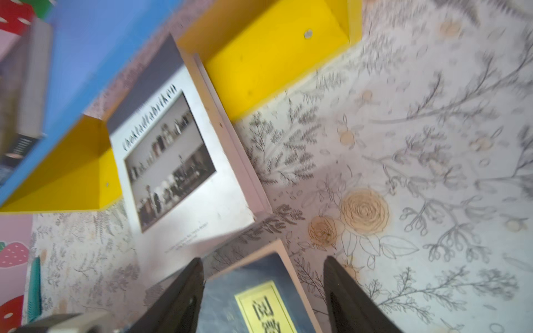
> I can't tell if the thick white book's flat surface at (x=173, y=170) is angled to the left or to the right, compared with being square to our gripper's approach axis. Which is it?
Left
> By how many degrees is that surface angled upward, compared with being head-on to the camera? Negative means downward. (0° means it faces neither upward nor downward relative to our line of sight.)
4
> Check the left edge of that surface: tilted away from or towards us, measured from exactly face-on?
Away
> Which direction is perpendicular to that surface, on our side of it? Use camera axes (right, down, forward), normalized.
(-0.44, -0.05, -0.89)
